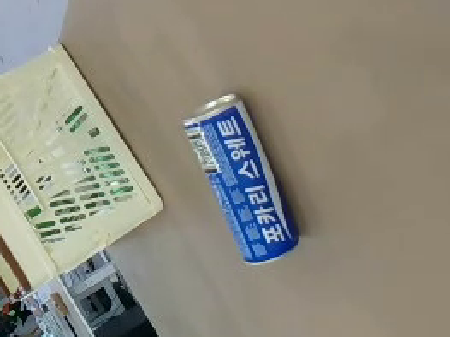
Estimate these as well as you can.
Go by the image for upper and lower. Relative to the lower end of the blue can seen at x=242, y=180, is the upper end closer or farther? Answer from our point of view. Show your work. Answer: Ends: upper x=207, y=103; lower x=275, y=259
Axis, lower to upper (right, down, forward): (-0.39, -0.90, -0.22)
Result: Closer
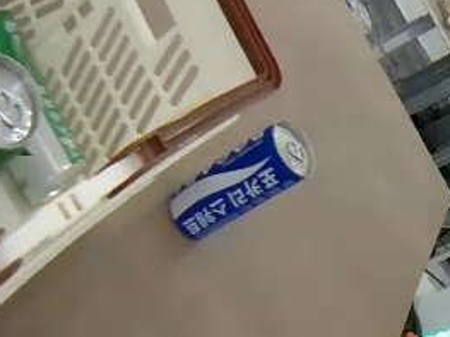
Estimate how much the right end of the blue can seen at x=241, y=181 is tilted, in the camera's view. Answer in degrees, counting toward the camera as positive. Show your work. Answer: Ends: right x=306, y=140; left x=176, y=225
Axis, left to right (right, down, forward): (0.71, -0.46, -0.53)
Result: 32
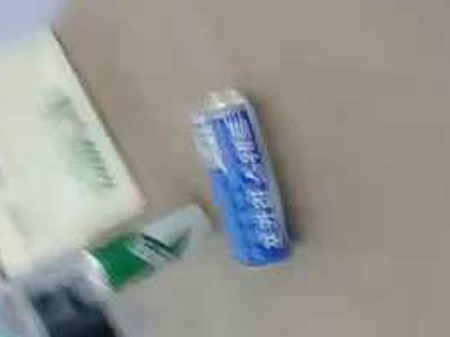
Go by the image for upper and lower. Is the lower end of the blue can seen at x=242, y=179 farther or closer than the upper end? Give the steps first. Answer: Ends: lower x=266, y=266; upper x=215, y=93
Axis, upper to lower (right, down, forward): (0.28, 0.94, 0.20)
Result: Farther
